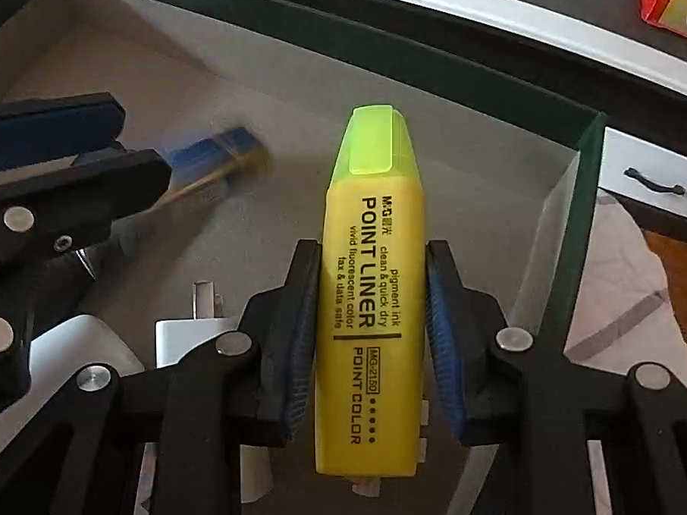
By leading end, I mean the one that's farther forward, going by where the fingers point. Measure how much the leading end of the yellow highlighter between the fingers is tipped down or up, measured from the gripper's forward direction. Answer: 35° up.
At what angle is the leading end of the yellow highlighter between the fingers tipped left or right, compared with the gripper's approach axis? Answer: 3° right.
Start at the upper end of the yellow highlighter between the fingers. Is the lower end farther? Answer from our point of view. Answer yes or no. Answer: No.
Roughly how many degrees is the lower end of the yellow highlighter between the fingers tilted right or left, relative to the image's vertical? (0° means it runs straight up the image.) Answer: 2° left.
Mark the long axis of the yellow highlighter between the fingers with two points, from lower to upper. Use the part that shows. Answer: 364,479 and 380,105
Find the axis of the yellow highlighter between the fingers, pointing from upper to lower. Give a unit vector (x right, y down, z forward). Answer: [-0.07, 0.90, -0.42]
